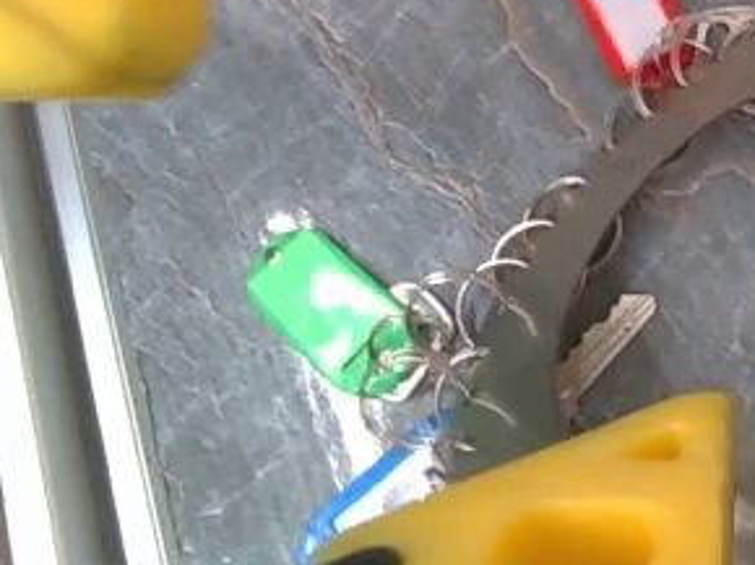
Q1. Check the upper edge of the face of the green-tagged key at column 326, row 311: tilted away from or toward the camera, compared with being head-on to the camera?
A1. Away

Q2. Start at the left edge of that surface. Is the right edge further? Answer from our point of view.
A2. No

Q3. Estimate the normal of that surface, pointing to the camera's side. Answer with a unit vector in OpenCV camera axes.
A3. x=-0.38, y=-0.19, z=-0.90

